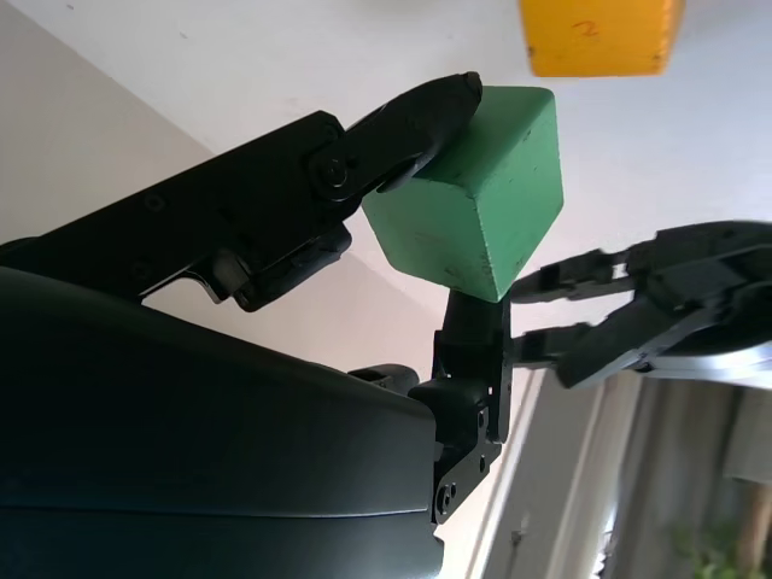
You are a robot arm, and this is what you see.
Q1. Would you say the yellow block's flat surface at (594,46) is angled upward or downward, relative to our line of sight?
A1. Down.

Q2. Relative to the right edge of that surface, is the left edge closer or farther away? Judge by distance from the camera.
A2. Farther away.

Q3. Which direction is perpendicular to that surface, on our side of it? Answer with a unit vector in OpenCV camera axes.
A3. x=-0.37, y=0.90, z=-0.23

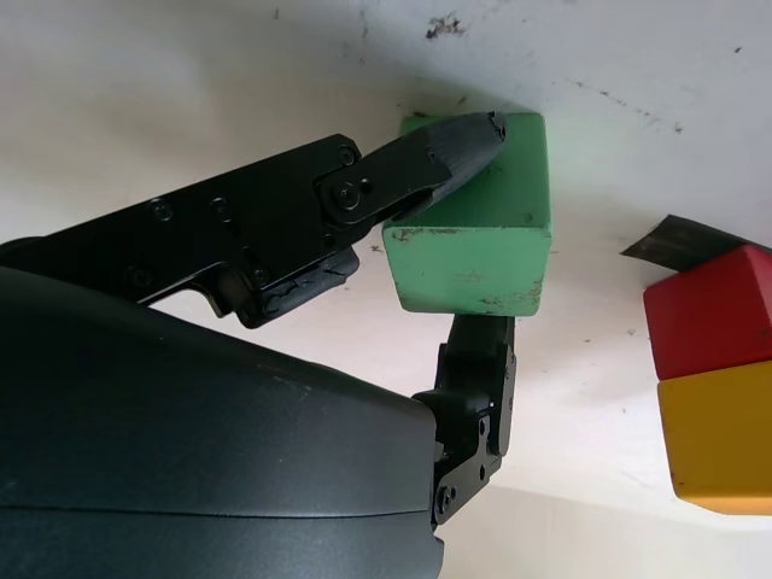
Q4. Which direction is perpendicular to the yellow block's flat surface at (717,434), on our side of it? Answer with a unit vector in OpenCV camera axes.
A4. x=-0.86, y=-0.35, z=-0.38

